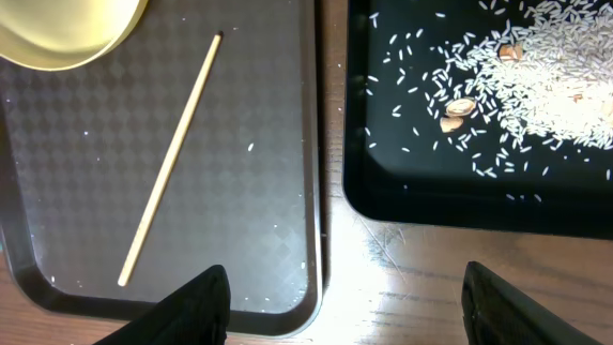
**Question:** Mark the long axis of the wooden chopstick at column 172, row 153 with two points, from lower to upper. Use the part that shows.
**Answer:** column 121, row 285 and column 220, row 31

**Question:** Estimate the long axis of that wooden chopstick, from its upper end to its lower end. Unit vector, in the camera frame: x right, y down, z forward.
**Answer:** x=-0.43, y=0.85, z=0.31

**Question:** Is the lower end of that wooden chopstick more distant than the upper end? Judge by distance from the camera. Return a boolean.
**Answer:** true

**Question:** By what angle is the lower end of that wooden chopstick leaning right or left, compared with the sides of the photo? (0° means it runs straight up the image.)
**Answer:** 21 deg left

